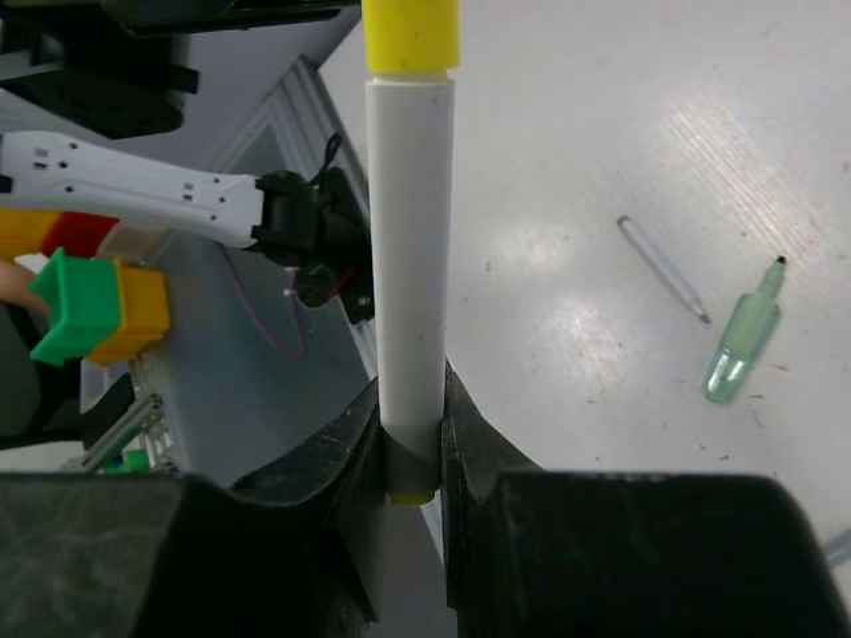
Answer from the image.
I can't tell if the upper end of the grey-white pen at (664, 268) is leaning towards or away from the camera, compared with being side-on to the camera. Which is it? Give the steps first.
Ends: upper (620, 216); lower (710, 323)
Axis, lower to upper (right, down, forward): x=-0.44, y=-0.79, z=0.43
Result: Away from the camera.
